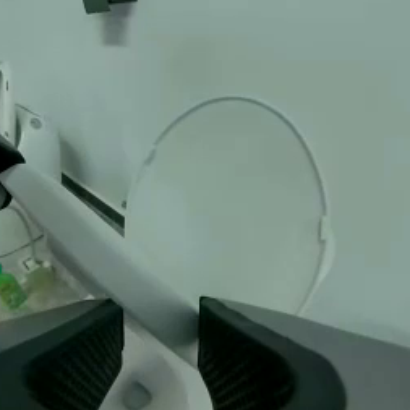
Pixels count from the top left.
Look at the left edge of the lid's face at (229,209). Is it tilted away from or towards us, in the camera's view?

away from us

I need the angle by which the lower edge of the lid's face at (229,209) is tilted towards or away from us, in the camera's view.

away from us by 17 deg

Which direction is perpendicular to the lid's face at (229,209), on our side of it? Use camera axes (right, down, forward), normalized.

x=-0.49, y=0.25, z=-0.84

